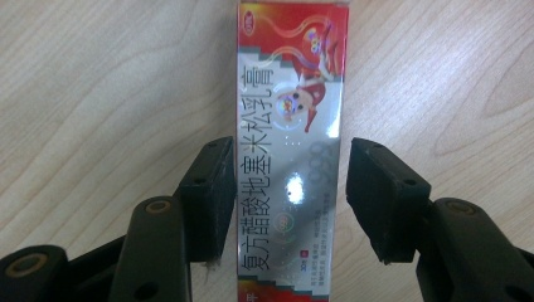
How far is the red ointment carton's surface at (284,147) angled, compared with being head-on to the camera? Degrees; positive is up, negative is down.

-10

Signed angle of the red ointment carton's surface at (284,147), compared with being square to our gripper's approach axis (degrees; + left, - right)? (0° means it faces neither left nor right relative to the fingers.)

0

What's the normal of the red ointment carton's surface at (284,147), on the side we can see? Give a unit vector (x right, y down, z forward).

x=0.01, y=0.19, z=-0.98

